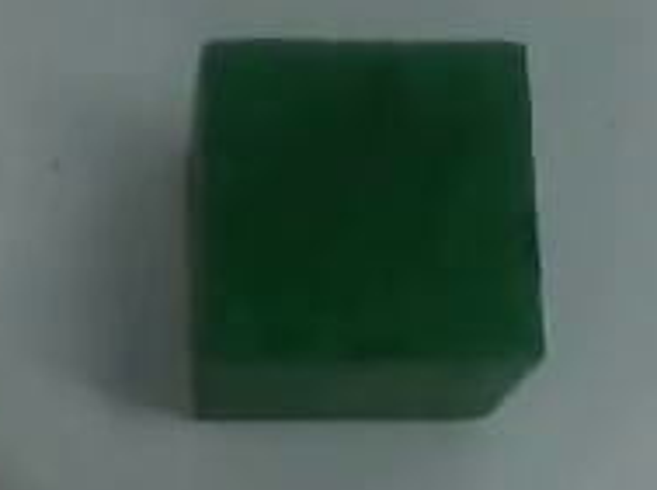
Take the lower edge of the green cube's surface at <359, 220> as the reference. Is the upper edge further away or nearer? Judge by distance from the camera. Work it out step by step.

Normal (right, down, forward): (0.10, -0.29, -0.95)
Result: further away

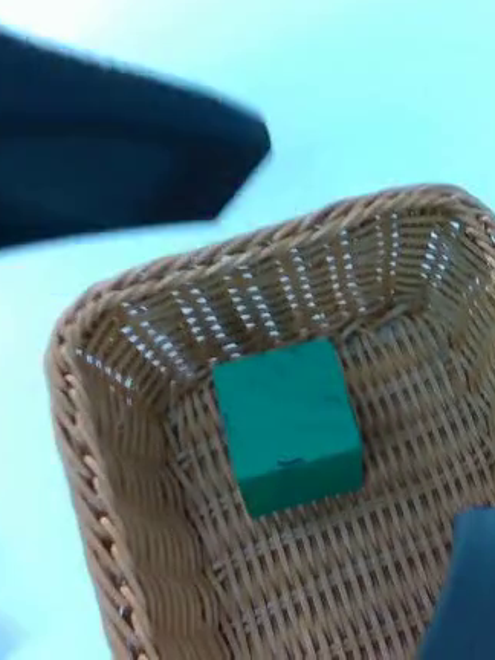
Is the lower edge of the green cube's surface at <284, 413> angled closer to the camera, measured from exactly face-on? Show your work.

Normal (right, down, forward): (-0.10, -0.46, -0.88)
Result: yes

